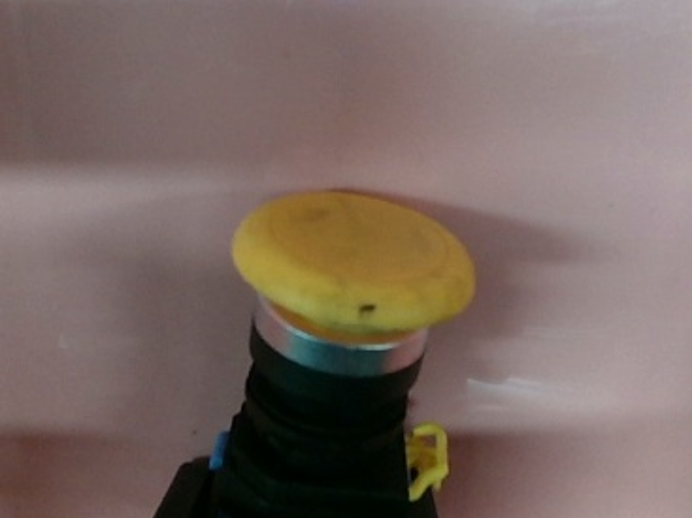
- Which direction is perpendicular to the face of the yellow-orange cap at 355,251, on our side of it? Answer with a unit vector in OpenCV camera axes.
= [0.09, -0.71, -0.70]
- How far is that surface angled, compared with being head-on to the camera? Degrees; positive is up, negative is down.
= 46
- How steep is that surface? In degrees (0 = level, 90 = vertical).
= 68 degrees
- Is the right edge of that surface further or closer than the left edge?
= Further
